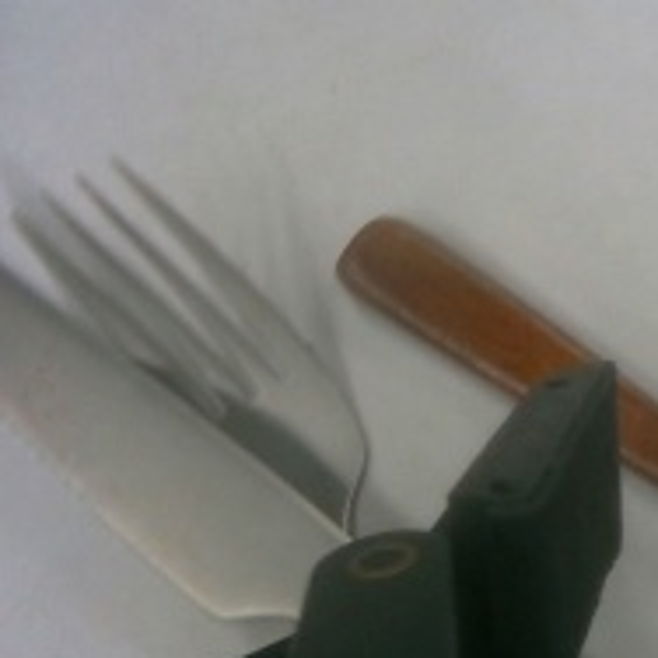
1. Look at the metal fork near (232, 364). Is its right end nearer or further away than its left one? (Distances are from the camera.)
nearer
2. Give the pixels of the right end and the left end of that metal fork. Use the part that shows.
(385, 501) and (42, 195)
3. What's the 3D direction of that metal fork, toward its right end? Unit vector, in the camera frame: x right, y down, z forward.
[0.60, 0.58, -0.55]
